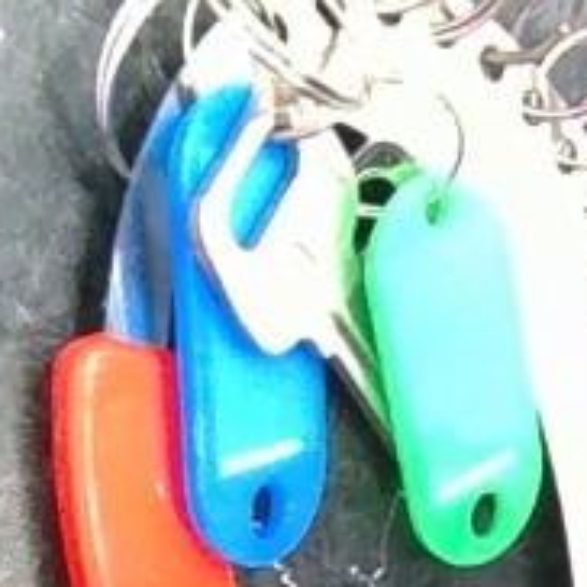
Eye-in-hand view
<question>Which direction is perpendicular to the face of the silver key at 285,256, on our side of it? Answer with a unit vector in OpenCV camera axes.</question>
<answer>[0.78, -0.03, -0.62]</answer>
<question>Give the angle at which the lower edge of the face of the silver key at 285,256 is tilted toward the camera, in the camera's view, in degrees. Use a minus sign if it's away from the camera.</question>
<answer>4</answer>
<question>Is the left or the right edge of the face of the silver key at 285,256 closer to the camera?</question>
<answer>Left.</answer>
